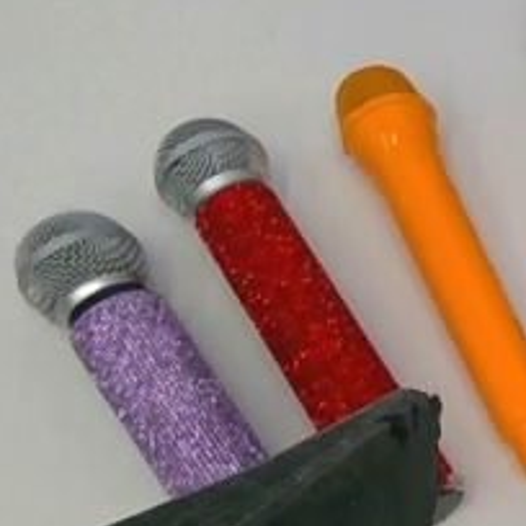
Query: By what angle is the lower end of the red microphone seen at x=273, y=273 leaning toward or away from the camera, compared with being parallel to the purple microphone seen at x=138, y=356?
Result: 3 degrees toward
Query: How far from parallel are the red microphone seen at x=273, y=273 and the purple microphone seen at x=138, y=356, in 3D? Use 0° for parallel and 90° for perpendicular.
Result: 6 degrees
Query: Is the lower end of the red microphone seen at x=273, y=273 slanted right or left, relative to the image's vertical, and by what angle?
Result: 30 degrees right
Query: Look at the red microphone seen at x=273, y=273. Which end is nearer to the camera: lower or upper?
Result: lower
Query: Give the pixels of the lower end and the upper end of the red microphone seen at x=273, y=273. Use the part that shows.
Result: x=354, y=412 and x=186, y=124
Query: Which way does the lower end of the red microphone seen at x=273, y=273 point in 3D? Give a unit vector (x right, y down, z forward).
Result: (0.40, 0.75, -0.53)
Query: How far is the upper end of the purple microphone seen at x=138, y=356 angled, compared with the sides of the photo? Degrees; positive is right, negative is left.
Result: -34
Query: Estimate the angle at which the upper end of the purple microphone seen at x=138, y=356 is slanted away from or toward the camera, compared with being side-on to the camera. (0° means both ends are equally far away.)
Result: 28 degrees away
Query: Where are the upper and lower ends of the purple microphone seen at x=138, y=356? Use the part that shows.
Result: x=46, y=219 and x=224, y=485
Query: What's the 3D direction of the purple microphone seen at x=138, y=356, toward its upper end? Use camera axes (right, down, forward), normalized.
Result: (-0.48, -0.73, 0.48)
